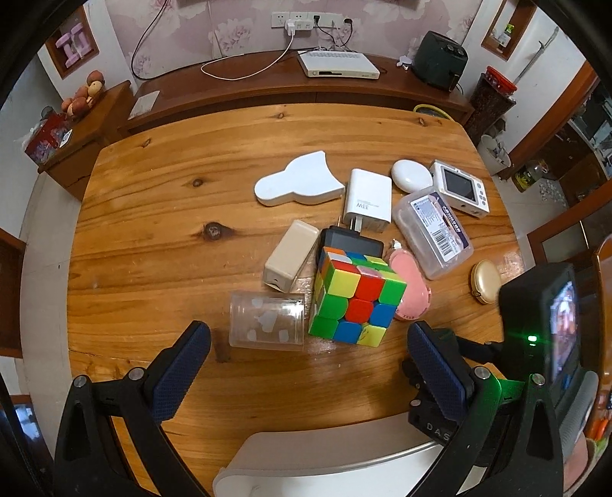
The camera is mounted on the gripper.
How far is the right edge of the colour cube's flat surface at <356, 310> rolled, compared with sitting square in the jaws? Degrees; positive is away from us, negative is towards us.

0

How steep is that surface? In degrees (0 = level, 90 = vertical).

33°

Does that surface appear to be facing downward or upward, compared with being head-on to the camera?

Downward

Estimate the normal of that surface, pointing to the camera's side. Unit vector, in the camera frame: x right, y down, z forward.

[0.01, 0.22, -0.97]

